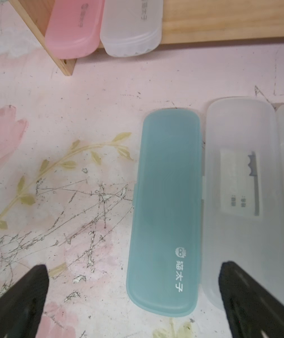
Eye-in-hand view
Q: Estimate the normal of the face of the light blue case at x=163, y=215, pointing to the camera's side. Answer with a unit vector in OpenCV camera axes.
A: (-0.19, -0.30, -0.93)
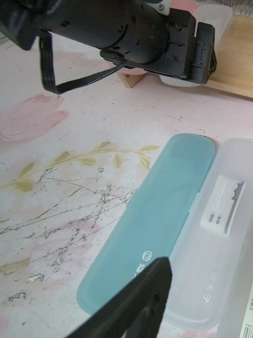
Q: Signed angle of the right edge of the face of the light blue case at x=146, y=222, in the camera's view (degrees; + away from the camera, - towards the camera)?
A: -27
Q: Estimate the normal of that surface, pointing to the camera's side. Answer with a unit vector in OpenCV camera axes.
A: (-0.46, -0.53, -0.71)
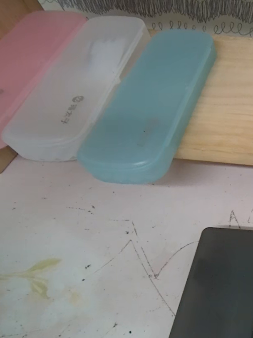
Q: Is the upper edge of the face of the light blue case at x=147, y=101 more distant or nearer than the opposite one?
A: More distant
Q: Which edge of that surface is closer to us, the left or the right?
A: Right
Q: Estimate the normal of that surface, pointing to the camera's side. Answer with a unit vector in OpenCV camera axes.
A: (-0.44, -0.67, -0.60)
